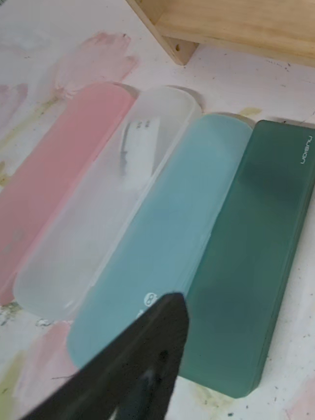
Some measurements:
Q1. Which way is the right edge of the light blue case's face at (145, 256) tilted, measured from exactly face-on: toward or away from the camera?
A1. Toward.

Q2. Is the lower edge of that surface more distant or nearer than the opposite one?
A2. Nearer.

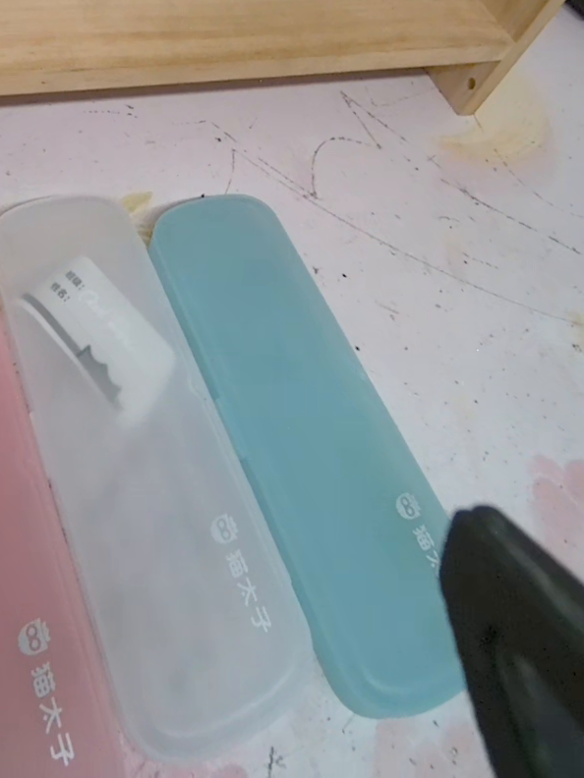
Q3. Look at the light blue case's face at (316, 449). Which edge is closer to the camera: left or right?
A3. Left.

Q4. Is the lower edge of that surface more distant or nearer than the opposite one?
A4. Nearer.

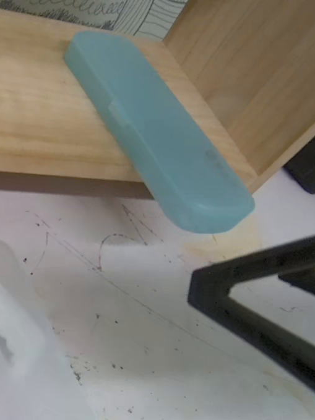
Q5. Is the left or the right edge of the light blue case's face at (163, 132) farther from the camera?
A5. Right.

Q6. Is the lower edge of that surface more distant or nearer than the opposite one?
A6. Nearer.

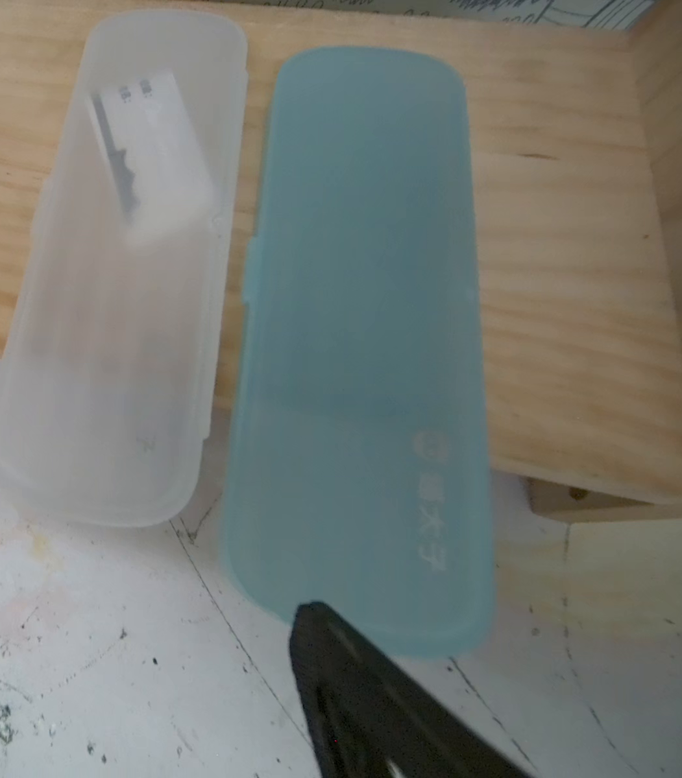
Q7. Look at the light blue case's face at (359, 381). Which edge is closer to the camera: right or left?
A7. Left.

